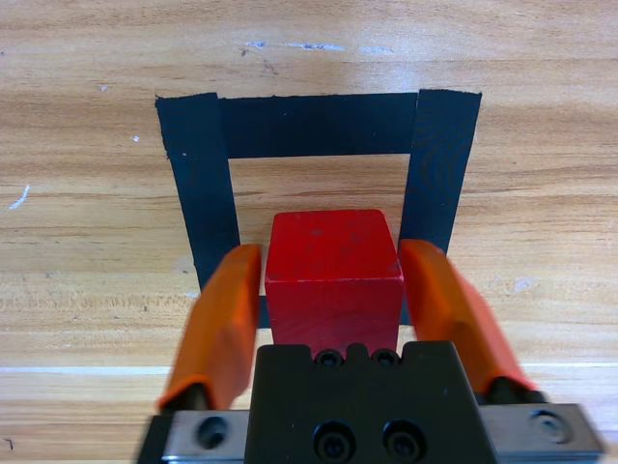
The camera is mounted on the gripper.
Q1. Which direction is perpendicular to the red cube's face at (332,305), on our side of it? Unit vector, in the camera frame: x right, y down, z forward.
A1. [-0.02, 0.51, -0.86]

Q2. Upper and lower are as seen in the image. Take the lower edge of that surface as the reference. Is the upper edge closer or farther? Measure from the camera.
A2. closer

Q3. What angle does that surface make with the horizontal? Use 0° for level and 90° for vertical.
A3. 2°

